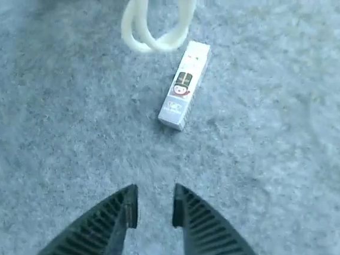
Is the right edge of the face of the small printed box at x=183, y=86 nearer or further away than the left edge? nearer
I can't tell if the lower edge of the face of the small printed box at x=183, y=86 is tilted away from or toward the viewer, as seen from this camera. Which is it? toward the viewer
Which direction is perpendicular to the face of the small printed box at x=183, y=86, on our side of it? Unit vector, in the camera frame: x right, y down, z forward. x=-0.18, y=-0.26, z=-0.95
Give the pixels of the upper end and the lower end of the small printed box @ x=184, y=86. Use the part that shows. x=200, y=42 and x=169, y=126
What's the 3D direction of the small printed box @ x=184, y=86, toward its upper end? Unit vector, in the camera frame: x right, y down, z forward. x=0.34, y=-0.92, z=0.18
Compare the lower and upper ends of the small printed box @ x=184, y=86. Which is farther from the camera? the upper end
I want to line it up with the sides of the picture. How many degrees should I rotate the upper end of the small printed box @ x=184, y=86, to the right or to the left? turn it 20 deg to the left
